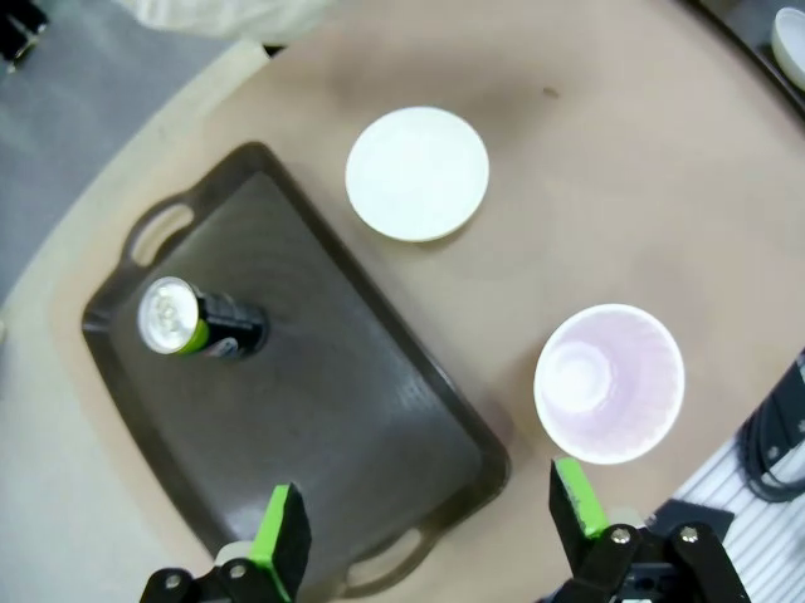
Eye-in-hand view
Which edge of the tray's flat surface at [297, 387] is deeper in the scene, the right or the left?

the left edge

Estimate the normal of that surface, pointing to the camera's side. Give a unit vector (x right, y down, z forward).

(-0.14, -0.13, -0.98)

